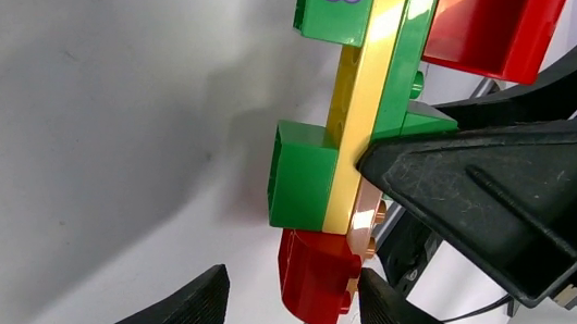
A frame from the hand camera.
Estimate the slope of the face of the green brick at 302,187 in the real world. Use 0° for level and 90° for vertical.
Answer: 45°.
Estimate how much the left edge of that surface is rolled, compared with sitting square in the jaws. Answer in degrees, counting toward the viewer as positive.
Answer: 3
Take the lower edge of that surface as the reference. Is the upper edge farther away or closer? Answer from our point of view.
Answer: Closer.
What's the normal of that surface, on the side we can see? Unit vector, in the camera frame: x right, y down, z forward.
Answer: x=0.00, y=0.30, z=-0.95
